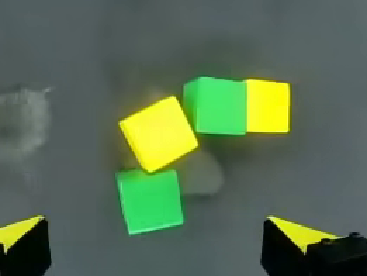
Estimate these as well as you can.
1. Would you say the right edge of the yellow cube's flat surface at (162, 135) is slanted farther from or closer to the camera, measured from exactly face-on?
Farther.
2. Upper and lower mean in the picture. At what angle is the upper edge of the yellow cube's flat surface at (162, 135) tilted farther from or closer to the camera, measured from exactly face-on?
Closer by 2 deg.
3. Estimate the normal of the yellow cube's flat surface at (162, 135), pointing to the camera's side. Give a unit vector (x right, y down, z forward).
x=0.22, y=0.04, z=-0.97
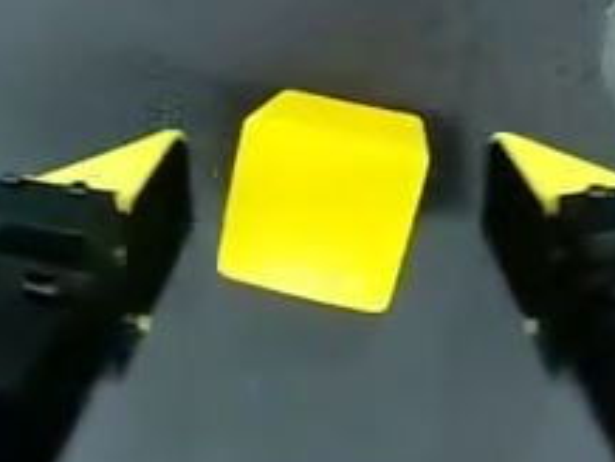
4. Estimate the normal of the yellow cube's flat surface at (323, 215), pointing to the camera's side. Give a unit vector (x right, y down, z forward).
x=-0.13, y=0.38, z=-0.92
